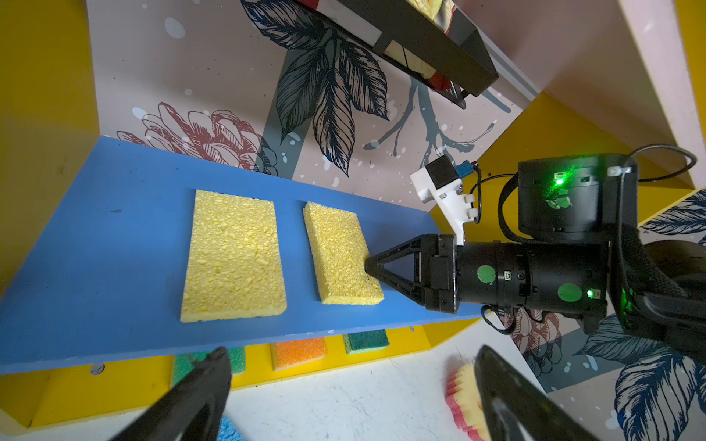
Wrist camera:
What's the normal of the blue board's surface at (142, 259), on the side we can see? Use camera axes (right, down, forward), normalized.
(0.48, -0.65, -0.59)

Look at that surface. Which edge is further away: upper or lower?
Upper.

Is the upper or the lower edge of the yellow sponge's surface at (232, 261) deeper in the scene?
Upper.

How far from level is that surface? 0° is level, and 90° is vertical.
0 degrees.

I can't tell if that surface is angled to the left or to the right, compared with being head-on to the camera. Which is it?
Right.

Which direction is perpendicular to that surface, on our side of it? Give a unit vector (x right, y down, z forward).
(0.49, -0.65, -0.58)

